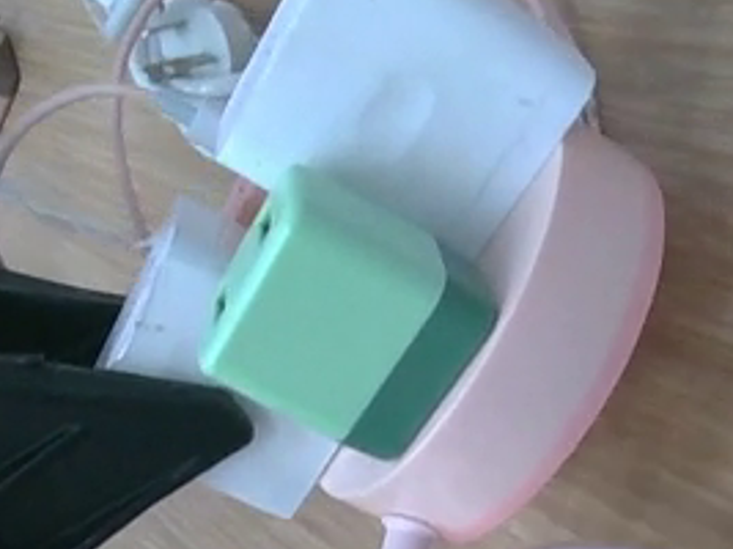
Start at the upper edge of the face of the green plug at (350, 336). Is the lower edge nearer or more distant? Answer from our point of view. more distant
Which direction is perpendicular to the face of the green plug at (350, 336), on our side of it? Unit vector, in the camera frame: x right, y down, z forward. (0.08, 0.39, -0.92)
